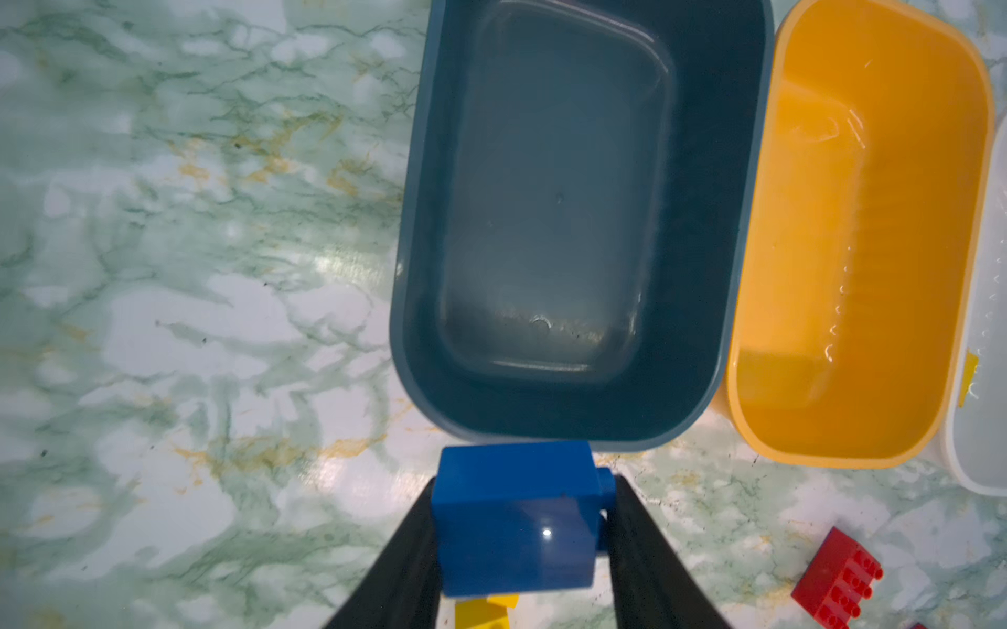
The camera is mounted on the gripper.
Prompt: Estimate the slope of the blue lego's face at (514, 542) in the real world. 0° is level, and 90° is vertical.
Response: 14 degrees

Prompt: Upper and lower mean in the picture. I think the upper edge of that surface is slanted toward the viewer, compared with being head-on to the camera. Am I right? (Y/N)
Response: Y

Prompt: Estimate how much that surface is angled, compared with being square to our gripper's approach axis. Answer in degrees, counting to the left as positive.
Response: -4

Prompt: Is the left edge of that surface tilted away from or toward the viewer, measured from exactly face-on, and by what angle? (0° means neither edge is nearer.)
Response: toward by 5 degrees

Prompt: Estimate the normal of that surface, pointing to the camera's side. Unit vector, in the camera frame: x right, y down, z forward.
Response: x=0.02, y=0.32, z=-0.95

